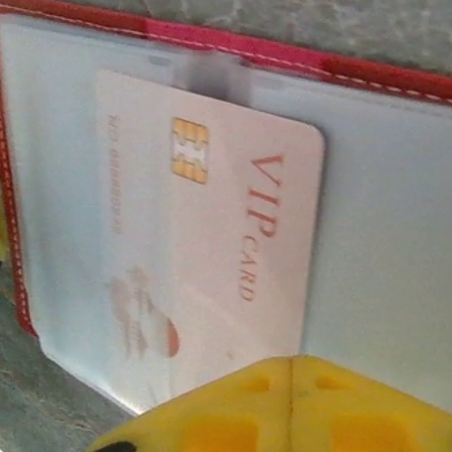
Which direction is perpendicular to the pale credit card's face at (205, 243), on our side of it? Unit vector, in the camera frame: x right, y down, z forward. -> (-0.64, 0.32, -0.70)
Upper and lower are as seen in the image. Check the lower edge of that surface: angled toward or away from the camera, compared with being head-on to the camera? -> Away.
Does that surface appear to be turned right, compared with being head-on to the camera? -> No.
